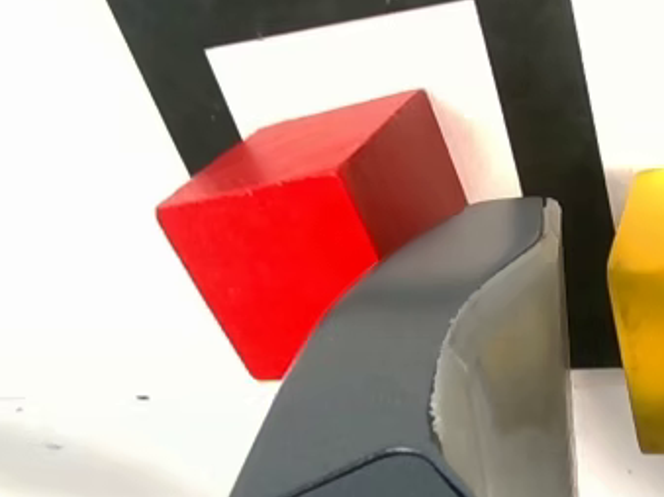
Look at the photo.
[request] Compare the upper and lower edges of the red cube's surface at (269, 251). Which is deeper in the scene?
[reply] the lower edge
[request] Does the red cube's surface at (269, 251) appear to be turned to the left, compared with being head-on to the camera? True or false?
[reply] true
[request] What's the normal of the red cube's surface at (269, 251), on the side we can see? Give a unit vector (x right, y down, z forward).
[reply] [-0.44, 0.50, -0.74]
